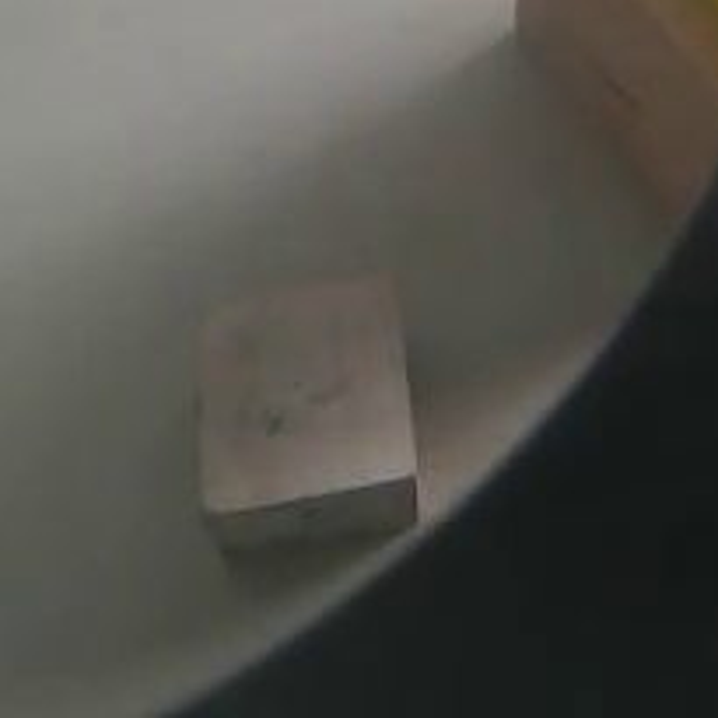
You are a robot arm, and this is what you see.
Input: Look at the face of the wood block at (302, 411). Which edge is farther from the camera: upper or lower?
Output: Upper.
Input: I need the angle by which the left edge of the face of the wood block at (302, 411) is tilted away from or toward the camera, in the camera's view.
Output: 6° away.
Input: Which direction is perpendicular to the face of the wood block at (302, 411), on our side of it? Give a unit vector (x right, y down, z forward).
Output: (-0.07, -0.29, -0.96)
